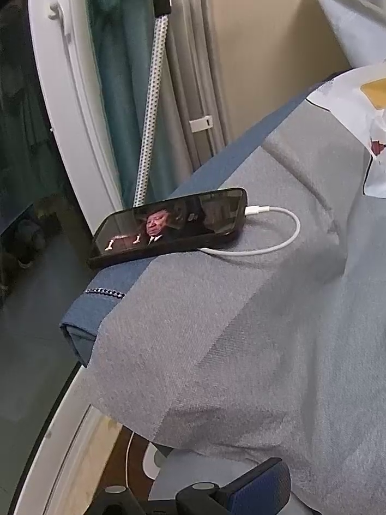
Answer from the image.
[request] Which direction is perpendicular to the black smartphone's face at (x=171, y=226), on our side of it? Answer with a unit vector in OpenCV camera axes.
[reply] x=-0.29, y=-0.76, z=-0.59
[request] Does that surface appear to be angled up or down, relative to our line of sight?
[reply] Up
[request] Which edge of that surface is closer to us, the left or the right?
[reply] The right edge
